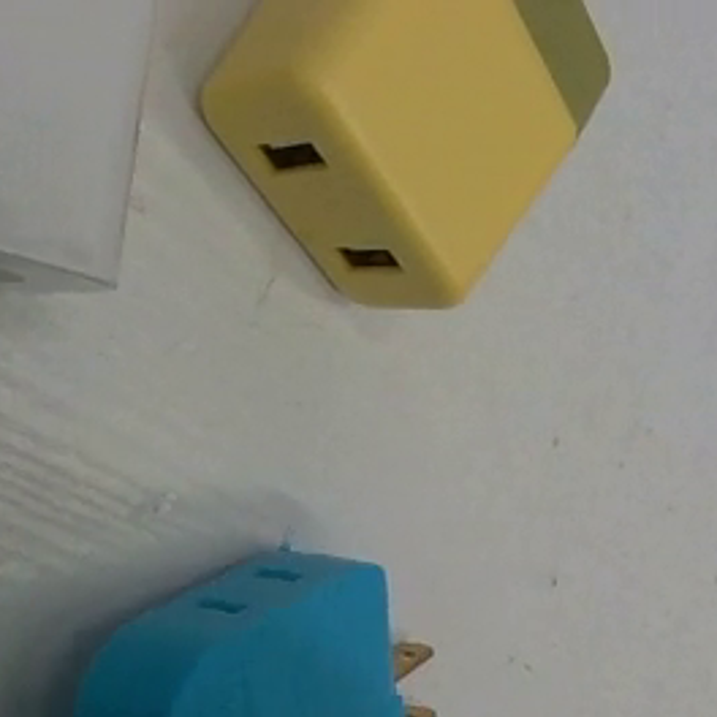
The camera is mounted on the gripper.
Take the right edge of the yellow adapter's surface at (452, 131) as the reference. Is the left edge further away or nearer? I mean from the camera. Nearer.
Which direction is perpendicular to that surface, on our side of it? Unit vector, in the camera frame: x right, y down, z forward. x=0.60, y=0.08, z=-0.79
